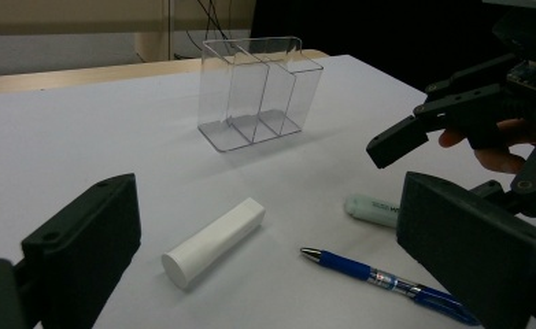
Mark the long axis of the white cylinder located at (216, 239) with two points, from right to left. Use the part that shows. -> (261, 205) and (167, 275)
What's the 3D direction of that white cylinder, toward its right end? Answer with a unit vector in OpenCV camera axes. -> (0.58, -0.35, 0.73)
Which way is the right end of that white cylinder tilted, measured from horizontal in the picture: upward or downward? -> up
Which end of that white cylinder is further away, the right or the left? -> right
